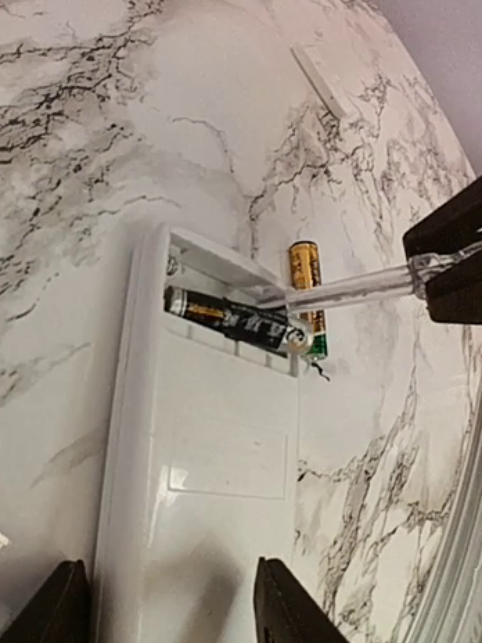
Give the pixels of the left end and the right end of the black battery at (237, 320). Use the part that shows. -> (163, 296) and (311, 345)
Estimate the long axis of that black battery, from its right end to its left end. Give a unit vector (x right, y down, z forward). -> x=-0.81, y=-0.26, z=-0.52
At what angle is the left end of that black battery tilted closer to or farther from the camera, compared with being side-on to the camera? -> 32° closer
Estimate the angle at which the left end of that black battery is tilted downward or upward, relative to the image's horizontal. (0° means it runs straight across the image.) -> 18° up
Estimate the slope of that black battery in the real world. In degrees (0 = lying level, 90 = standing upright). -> 9°
